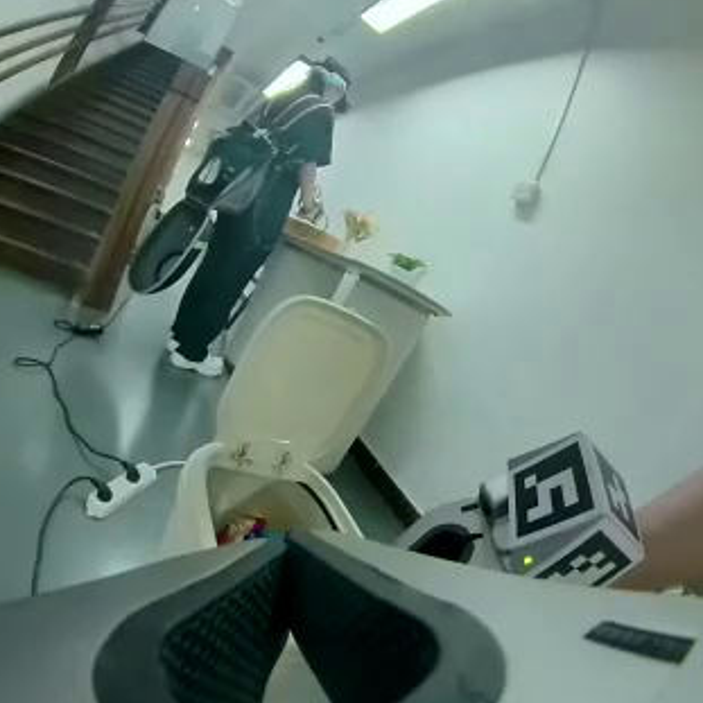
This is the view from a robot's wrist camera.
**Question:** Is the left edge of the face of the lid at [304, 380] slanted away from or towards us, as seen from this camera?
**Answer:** towards us

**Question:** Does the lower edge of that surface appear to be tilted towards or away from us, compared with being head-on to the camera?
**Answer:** away from us

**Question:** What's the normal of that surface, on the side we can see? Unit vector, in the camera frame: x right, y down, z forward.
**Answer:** x=0.43, y=0.48, z=-0.76

